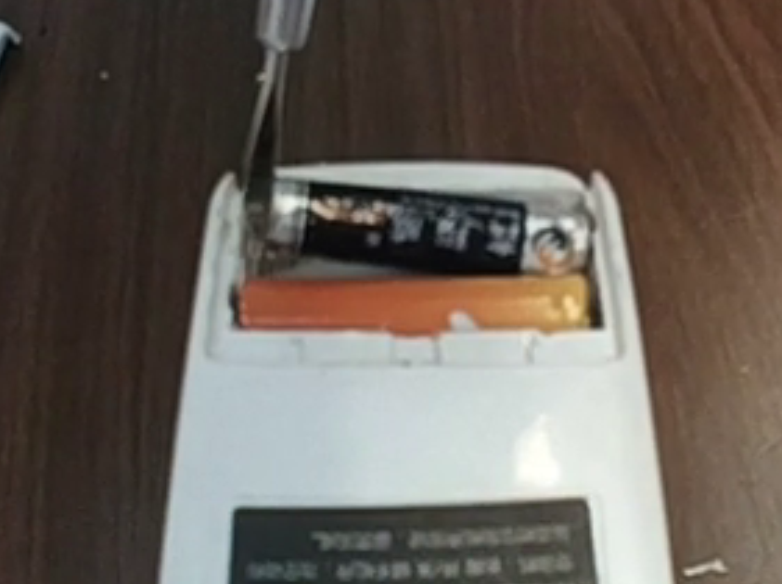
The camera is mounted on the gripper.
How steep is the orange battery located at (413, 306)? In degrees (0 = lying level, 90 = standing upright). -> 14 degrees
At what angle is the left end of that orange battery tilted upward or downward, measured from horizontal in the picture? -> 0 degrees
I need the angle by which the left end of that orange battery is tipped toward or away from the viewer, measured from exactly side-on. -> 2 degrees toward
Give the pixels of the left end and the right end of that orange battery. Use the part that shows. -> (237, 304) and (588, 304)
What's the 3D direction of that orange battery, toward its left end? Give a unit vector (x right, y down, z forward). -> x=-1.00, y=0.00, z=-0.01
